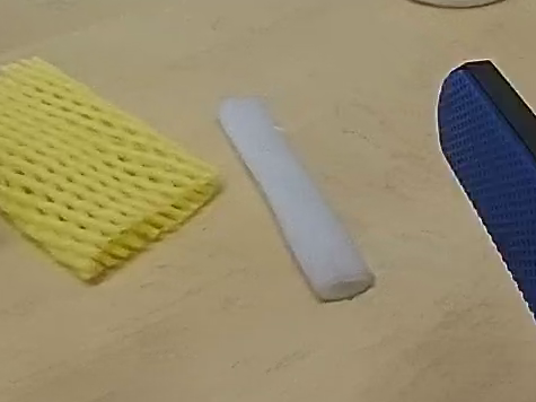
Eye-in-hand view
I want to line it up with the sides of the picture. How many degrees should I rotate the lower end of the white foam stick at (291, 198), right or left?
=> turn it 31° left
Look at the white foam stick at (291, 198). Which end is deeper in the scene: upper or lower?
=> the upper end
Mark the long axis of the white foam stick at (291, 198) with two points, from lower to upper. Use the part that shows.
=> (352, 299) and (230, 96)
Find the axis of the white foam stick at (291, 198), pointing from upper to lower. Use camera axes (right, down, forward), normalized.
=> x=0.40, y=0.72, z=-0.57
